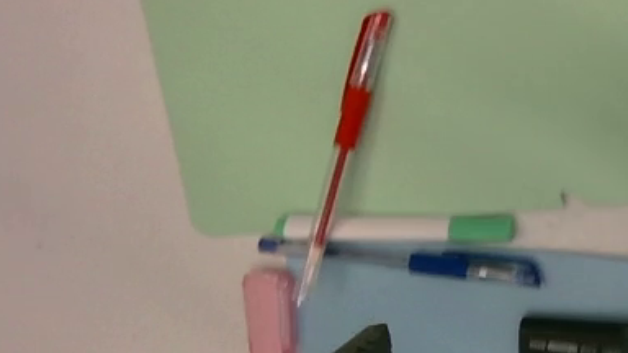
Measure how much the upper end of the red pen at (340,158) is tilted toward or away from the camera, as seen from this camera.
14 degrees toward.
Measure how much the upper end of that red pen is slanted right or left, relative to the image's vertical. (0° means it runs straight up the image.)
15 degrees right.
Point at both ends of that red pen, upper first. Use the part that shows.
(381,9) and (301,305)
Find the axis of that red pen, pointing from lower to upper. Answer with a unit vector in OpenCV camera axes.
(0.24, -0.93, -0.27)
